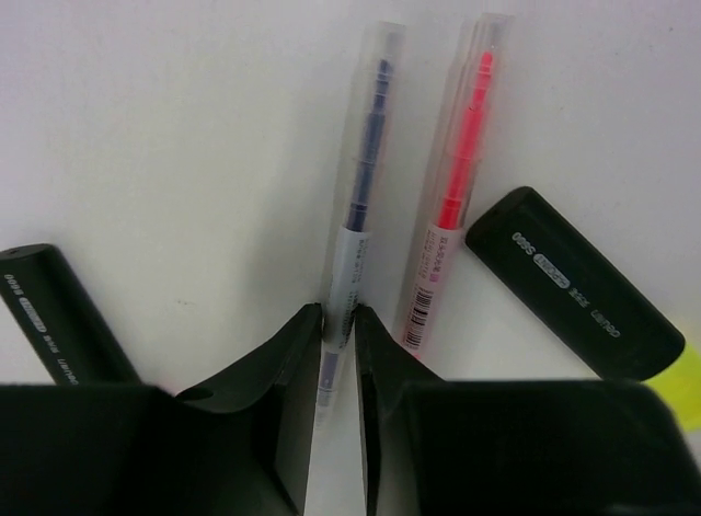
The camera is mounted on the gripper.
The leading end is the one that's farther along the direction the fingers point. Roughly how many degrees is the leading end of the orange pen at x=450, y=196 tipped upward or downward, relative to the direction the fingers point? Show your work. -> Ends: upper x=494, y=14; lower x=411, y=353
Axis, lower to upper (right, down, forward): x=0.14, y=-0.90, z=-0.41
Fingers: x=0.00, y=-0.76, z=0.65
Result: Up by 65 deg.
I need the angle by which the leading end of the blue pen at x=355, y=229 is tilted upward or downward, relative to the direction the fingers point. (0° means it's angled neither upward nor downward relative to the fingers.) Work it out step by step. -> Ends: upper x=392, y=24; lower x=320, y=422
Axis, lower to upper (right, down, forward): x=0.16, y=-0.89, z=-0.43
Fingers: x=0.00, y=-0.76, z=0.65
Result: Up by 67 deg.
